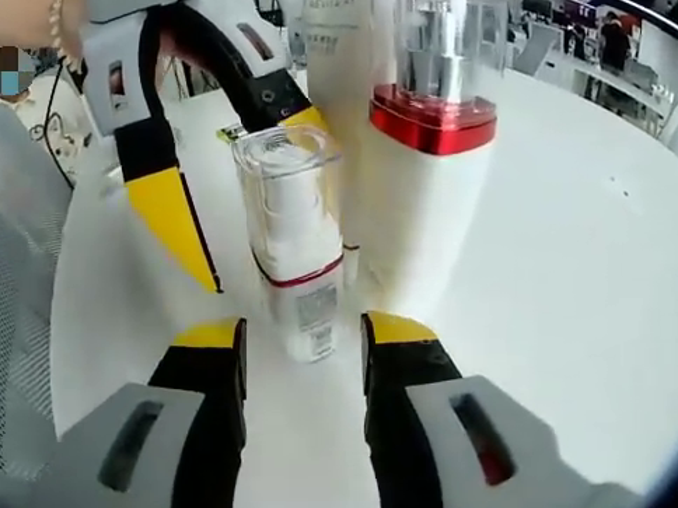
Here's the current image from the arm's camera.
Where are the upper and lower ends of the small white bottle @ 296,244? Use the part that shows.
278,127 and 315,361

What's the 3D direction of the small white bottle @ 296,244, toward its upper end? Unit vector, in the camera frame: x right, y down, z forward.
x=-0.03, y=-0.74, z=-0.67

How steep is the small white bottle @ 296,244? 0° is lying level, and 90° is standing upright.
84°.

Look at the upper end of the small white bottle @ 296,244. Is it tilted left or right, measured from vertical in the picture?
Left.

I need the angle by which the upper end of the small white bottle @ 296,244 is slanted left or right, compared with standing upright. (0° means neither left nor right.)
Left by 1°.

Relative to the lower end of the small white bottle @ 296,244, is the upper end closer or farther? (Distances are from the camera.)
Closer.

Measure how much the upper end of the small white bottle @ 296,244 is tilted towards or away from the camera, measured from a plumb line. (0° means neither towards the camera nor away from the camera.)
Away from the camera by 6°.

